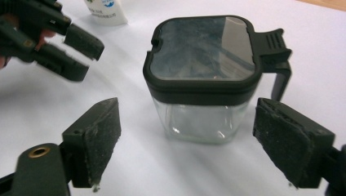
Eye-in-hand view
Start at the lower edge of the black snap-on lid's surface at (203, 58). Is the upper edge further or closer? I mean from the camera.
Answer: further
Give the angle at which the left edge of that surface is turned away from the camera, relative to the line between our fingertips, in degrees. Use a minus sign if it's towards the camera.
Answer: 9
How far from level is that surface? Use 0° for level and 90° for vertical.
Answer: 4 degrees
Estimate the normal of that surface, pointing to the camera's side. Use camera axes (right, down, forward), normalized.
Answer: [-0.15, -0.54, -0.83]
